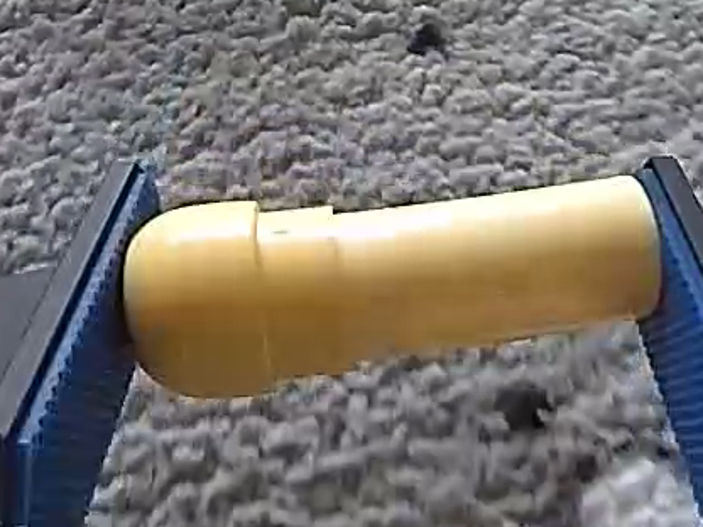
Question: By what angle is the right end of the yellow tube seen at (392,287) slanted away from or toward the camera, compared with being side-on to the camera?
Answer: away by 8°

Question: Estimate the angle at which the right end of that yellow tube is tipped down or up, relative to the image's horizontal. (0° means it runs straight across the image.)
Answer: up by 9°

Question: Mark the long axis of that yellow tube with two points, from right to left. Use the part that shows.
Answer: (656,236) and (125,321)

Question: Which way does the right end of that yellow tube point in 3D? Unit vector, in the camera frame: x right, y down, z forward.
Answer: x=0.98, y=-0.15, z=0.10

